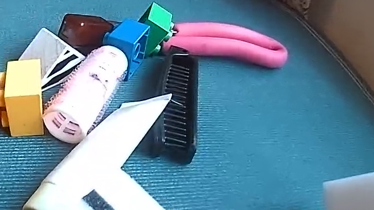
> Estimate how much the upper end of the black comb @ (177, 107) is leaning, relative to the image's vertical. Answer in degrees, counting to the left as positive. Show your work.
Ends: upper (182, 53); lower (172, 162)
Result: -5
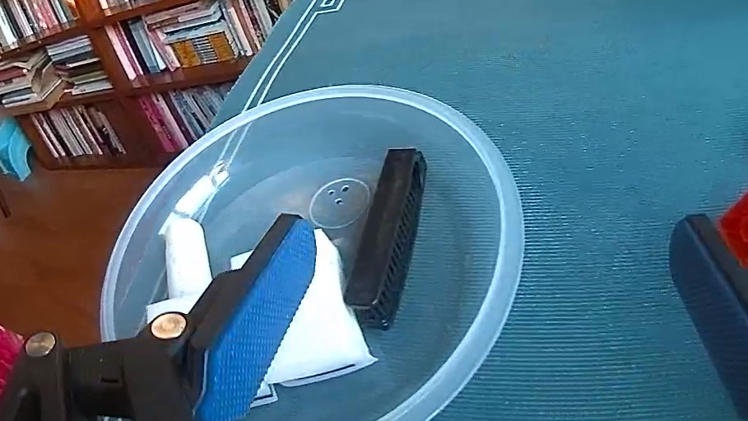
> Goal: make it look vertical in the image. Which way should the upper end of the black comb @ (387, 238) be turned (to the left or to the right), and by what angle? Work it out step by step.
Ends: upper (409, 148); lower (368, 327)
Result: turn it 13° to the left
